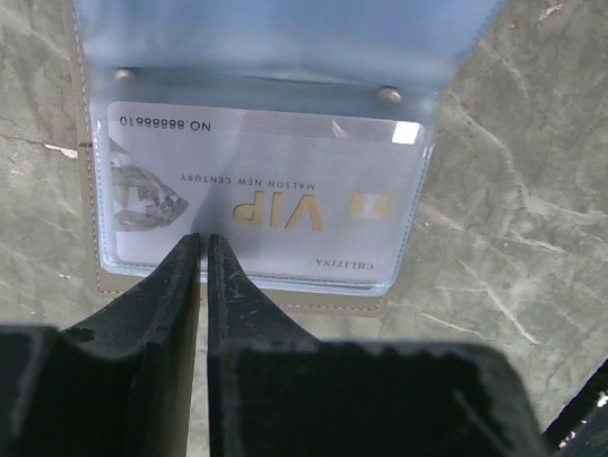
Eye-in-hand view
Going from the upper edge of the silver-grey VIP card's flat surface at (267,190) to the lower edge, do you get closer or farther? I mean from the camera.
farther

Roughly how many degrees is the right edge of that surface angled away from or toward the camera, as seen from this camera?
away by 2 deg

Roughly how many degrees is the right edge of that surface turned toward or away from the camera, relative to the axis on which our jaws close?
toward by 2 deg

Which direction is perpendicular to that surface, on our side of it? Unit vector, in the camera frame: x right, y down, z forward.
x=0.10, y=0.53, z=-0.84

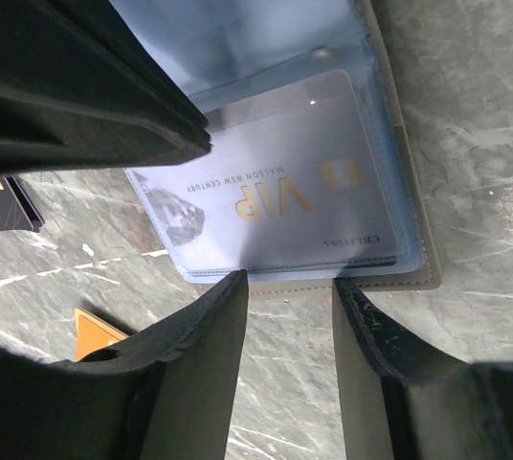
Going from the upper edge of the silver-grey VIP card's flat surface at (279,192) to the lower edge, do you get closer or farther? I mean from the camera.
farther

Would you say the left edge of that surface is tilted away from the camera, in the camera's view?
yes

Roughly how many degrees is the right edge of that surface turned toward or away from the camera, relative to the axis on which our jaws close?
toward by 20 deg

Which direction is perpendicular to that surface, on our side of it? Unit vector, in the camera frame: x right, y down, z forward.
x=-0.45, y=0.49, z=-0.74

